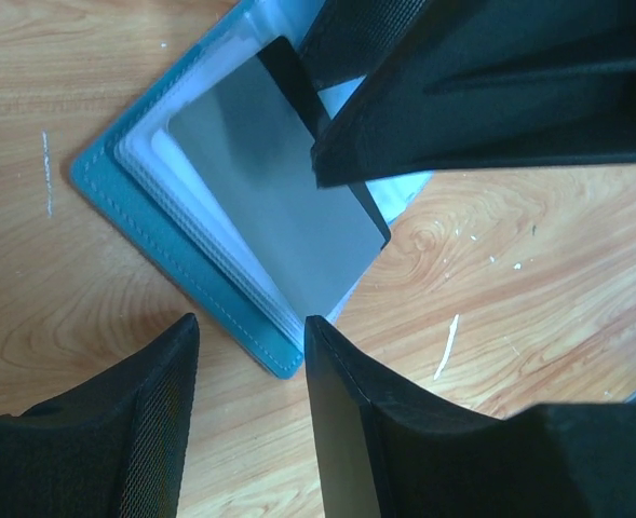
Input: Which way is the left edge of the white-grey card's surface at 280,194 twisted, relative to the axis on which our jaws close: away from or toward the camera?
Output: Toward.
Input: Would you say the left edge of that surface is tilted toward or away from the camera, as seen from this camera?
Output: Toward.
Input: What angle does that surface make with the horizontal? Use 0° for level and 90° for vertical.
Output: 2 deg.
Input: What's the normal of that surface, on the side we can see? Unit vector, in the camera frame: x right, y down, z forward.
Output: x=0.66, y=0.04, z=-0.75
